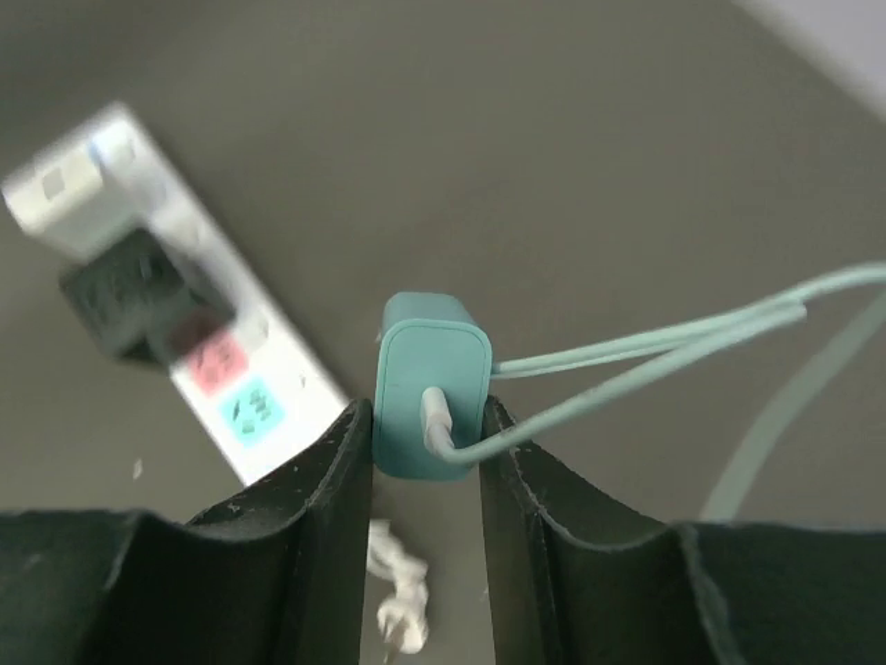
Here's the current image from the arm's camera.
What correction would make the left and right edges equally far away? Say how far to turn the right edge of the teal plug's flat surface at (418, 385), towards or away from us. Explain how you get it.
Normal (right, down, forward): (0.06, 0.26, -0.96)
Result: Turn it 1 deg towards us.
